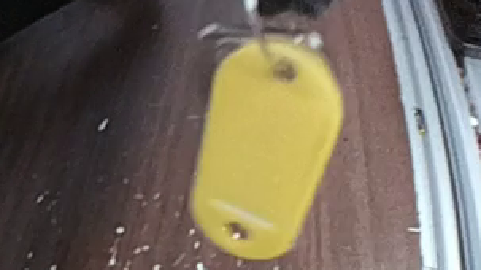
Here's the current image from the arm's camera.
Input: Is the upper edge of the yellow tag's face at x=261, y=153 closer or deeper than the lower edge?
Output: closer
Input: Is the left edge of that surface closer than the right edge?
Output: no
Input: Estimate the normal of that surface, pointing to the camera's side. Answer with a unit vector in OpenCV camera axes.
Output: x=-0.38, y=0.50, z=-0.78
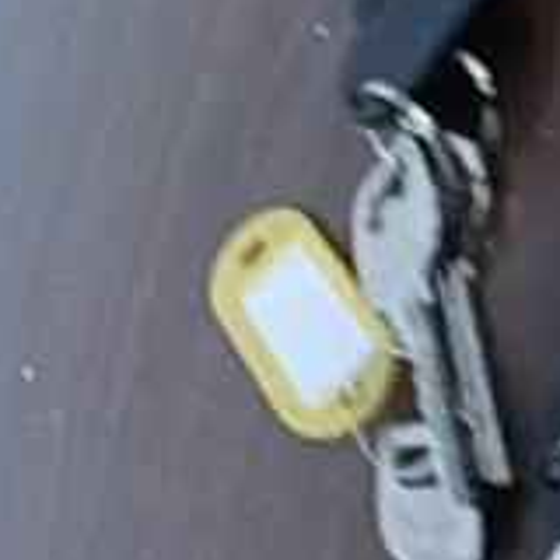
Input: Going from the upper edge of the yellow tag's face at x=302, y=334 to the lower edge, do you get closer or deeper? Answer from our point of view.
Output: closer
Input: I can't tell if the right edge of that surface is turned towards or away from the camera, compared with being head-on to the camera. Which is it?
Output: towards
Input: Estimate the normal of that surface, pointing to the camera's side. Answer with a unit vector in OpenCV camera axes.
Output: x=-0.69, y=-0.34, z=-0.64
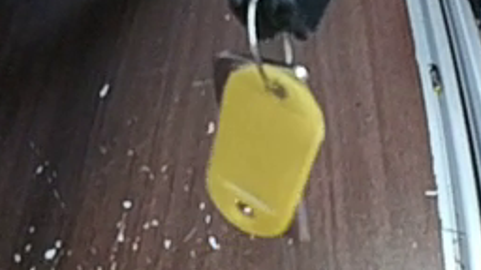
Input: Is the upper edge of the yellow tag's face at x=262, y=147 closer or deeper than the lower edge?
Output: closer
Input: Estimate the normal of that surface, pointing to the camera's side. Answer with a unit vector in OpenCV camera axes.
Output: x=-0.50, y=0.54, z=-0.68
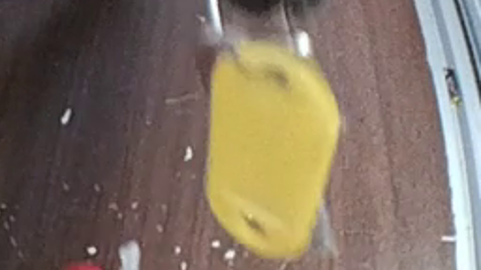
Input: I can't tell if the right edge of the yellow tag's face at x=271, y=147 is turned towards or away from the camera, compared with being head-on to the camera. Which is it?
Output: towards
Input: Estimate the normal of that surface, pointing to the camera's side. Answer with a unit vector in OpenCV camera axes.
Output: x=-0.35, y=0.59, z=-0.73
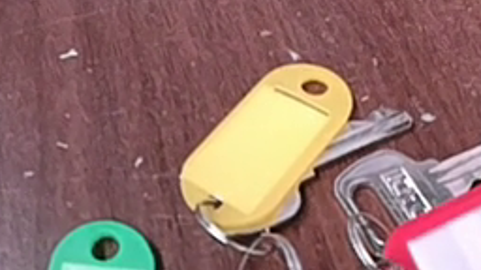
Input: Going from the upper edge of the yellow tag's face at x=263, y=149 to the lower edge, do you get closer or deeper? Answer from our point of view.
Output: closer
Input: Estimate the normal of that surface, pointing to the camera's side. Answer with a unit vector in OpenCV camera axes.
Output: x=-0.01, y=-0.58, z=-0.82
